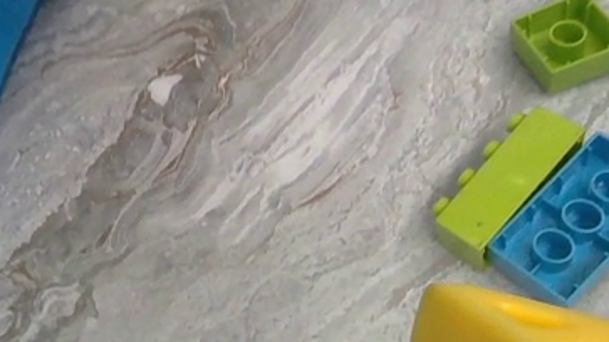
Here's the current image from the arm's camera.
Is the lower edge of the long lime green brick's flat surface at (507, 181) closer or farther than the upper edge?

closer

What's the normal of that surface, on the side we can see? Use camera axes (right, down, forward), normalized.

[-0.19, -0.38, -0.91]

